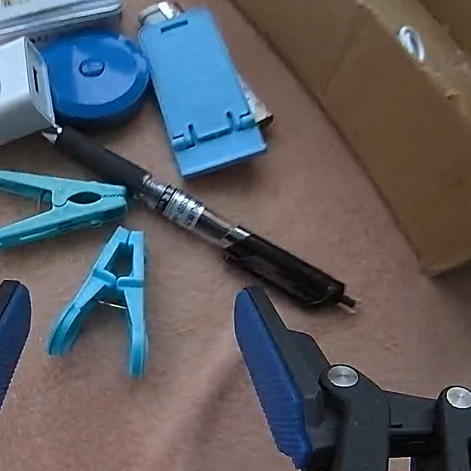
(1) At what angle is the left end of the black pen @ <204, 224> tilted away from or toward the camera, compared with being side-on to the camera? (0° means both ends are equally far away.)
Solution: 3 degrees toward
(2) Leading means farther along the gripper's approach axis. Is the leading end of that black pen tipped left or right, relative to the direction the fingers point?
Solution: Left
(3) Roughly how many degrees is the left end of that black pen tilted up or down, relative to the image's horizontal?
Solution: 32 degrees up
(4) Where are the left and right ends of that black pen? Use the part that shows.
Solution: <57, 133> and <350, 314>
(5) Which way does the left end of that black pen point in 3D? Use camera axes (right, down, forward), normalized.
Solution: [-0.85, -0.52, -0.12]
